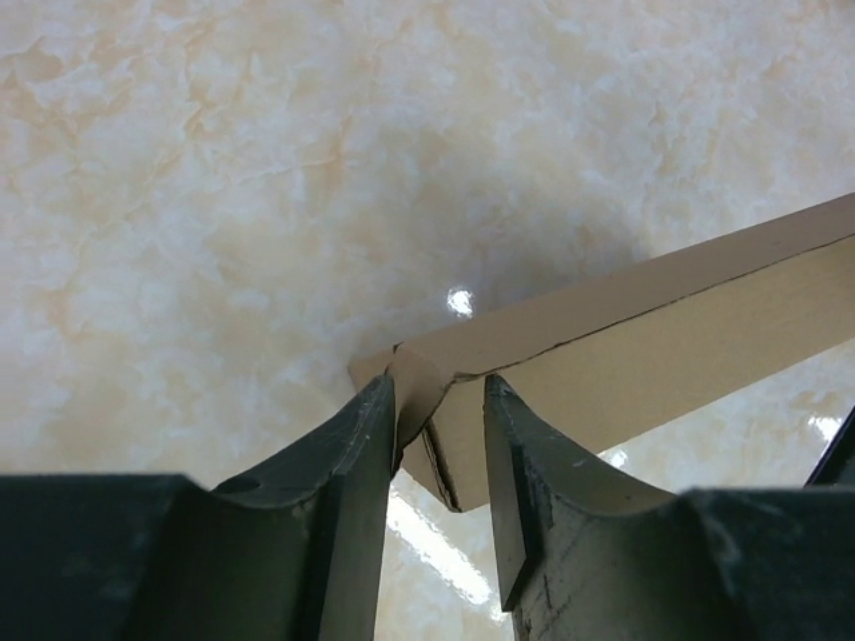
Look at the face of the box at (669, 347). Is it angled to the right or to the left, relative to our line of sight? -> to the right
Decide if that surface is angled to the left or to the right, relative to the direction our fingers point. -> to the right
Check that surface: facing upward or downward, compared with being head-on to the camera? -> downward
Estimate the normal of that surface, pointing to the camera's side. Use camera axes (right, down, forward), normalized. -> x=0.33, y=0.21, z=-0.92
